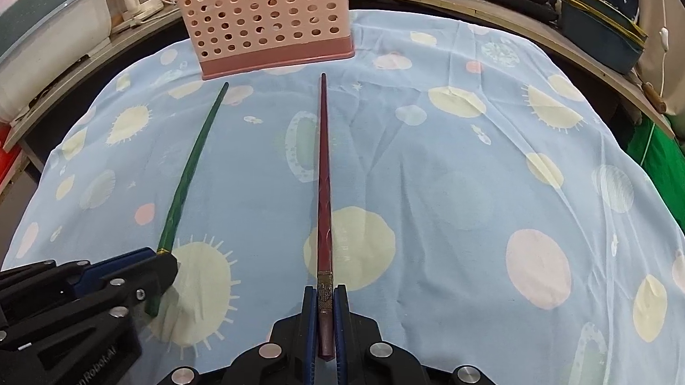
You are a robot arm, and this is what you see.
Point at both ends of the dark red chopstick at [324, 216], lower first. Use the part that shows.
[325, 360] and [323, 73]
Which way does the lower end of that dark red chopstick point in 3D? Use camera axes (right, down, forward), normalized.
(0.05, 0.74, -0.67)
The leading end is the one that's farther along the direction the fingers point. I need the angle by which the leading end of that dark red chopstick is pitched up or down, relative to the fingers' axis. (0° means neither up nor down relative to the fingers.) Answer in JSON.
{"direction": "up", "degrees": 40}
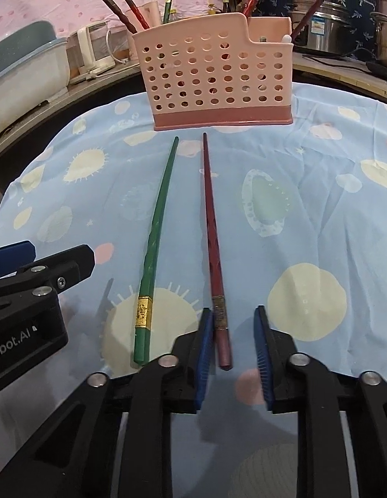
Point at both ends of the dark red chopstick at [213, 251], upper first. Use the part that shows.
[204, 133] and [226, 370]
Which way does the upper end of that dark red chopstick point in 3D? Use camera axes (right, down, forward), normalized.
(-0.02, -0.79, 0.61)
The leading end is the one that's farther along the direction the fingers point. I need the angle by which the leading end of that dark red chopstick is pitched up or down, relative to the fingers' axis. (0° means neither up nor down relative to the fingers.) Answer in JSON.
{"direction": "up", "degrees": 40}
